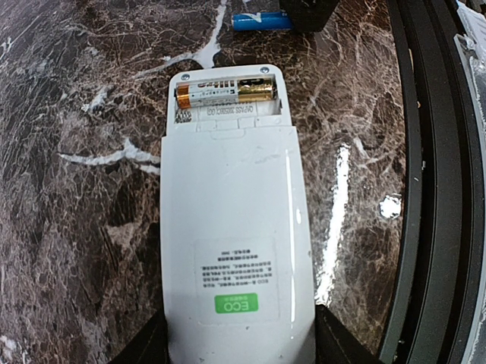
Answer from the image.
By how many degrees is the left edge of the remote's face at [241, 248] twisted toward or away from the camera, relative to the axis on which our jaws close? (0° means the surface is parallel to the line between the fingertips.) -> 3 deg away from the camera
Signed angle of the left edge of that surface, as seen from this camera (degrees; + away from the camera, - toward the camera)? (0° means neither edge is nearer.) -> 3
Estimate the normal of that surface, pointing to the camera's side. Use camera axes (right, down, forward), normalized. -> [-0.04, -0.27, -0.96]
